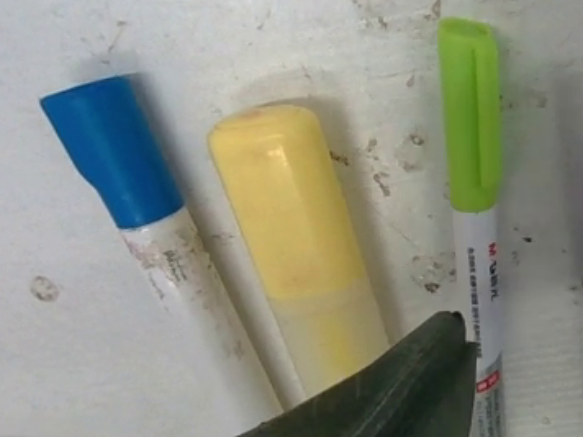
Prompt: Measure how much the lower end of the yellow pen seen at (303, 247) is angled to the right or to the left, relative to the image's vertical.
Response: 21 degrees right

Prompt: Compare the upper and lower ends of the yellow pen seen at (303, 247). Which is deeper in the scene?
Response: Lower

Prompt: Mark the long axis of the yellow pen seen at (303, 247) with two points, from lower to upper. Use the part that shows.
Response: (354, 379) and (250, 109)

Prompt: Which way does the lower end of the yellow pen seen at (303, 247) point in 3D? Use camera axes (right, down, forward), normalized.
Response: x=0.32, y=0.89, z=0.32

